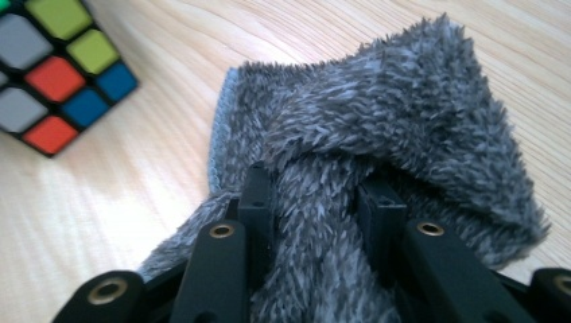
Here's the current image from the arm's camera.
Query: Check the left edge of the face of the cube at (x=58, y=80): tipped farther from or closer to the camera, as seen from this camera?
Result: Closer.
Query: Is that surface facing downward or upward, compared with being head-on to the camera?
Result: Down.
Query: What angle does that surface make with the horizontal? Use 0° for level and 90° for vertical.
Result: 79°.
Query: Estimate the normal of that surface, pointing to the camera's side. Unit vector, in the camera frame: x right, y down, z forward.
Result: [0.76, 0.45, -0.48]
